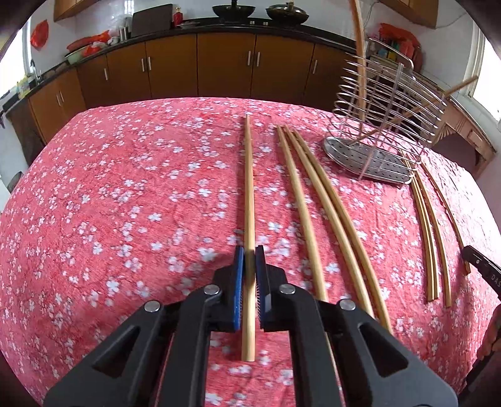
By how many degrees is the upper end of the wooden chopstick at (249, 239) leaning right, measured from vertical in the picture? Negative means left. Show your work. Ends: upper (248, 114); lower (250, 361)
Result: 0
